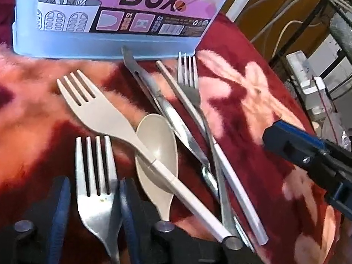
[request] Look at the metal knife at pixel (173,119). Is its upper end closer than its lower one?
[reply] no
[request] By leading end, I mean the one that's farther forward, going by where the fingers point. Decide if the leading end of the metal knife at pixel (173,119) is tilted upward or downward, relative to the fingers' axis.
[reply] upward
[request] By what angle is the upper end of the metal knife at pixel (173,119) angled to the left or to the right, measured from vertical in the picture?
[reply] to the left by 36 degrees
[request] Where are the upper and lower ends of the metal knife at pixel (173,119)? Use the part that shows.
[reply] (119,49) and (222,192)
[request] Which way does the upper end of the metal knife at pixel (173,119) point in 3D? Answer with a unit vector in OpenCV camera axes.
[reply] x=-0.57, y=-0.80, z=0.16
